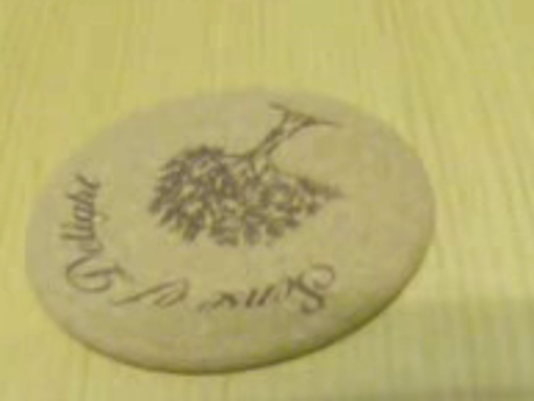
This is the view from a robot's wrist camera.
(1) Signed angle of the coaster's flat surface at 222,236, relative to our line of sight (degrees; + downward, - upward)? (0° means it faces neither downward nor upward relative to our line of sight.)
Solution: -43
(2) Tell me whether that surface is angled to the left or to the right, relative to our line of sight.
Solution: Left.
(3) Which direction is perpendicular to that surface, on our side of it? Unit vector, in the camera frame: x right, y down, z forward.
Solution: (-0.12, -0.70, -0.70)
